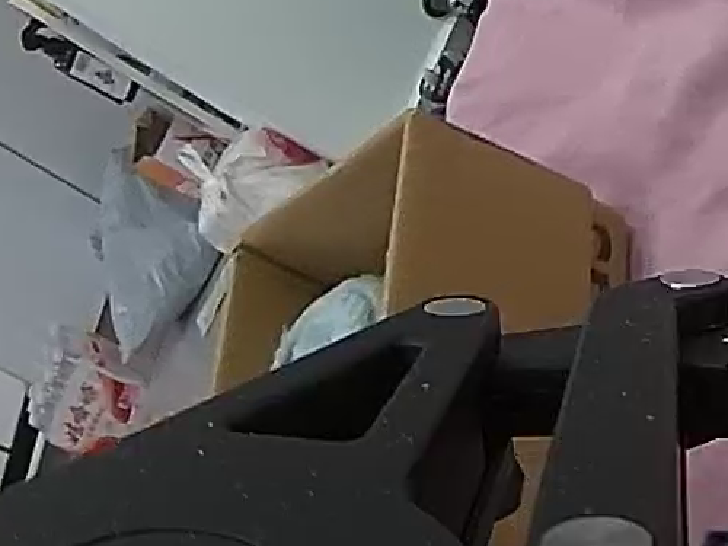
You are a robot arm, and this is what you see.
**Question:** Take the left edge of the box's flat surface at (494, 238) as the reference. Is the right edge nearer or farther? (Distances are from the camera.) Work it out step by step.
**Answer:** Normal (right, down, forward): (0.41, -0.33, -0.85)
Result: Farther.

